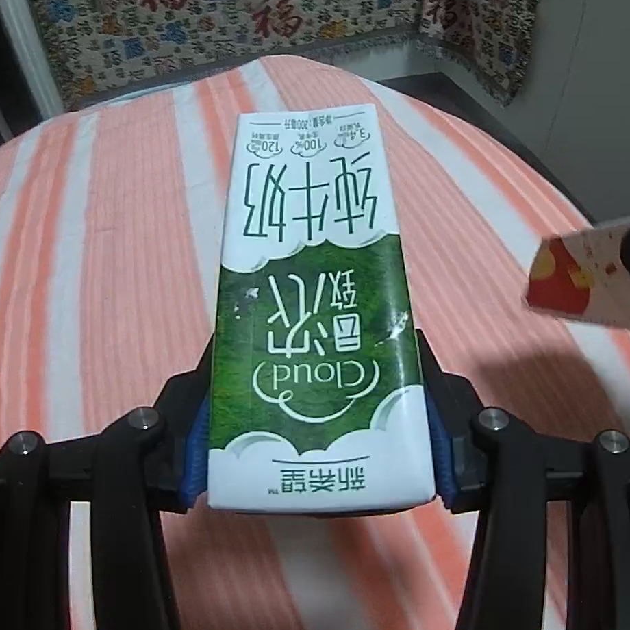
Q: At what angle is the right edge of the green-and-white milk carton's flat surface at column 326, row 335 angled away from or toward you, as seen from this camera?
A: toward by 4°
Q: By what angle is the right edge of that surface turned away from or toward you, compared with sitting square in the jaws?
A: toward by 6°
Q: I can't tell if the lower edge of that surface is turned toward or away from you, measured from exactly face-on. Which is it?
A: toward
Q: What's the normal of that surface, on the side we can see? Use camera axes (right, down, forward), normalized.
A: (-0.09, -0.37, -0.92)
